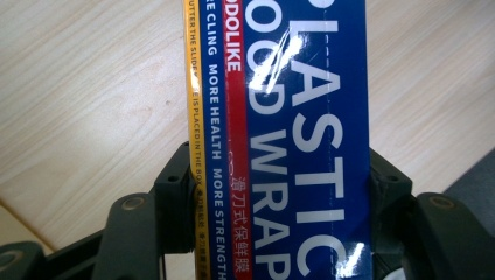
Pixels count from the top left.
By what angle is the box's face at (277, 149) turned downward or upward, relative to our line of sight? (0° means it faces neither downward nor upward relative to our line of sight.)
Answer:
4 degrees down
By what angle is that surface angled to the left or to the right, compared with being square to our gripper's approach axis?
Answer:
2 degrees right
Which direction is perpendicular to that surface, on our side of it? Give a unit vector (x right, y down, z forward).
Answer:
(0.04, 0.02, -1.00)
